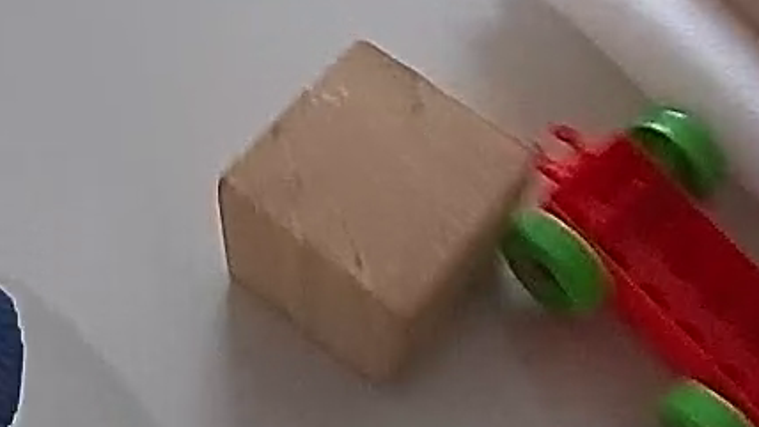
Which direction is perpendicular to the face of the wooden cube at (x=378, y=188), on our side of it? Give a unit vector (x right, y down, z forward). x=0.07, y=-0.41, z=-0.91
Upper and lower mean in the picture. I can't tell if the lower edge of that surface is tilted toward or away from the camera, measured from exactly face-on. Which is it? Toward
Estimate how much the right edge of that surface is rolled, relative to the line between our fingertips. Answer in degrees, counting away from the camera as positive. 6
